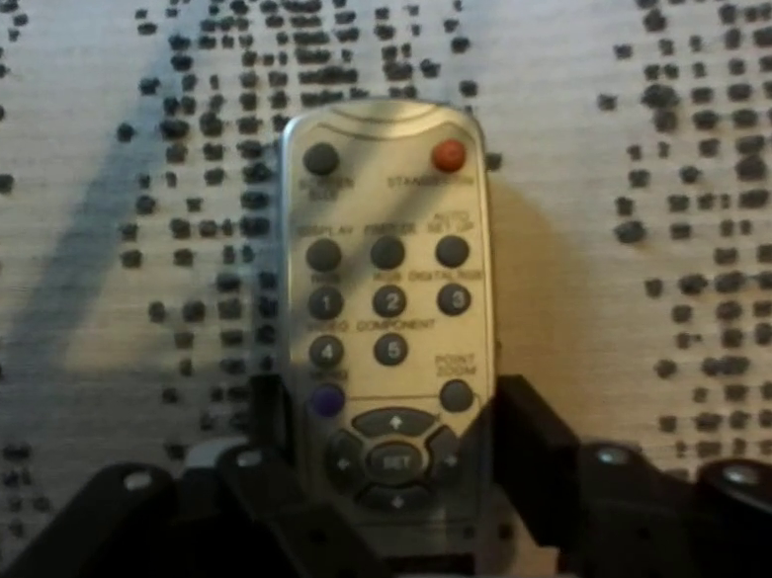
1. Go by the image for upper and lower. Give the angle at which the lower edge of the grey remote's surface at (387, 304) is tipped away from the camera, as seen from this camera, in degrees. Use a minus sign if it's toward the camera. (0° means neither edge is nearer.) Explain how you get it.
Normal (right, down, forward): (0.17, -0.07, -0.98)
Result: -3
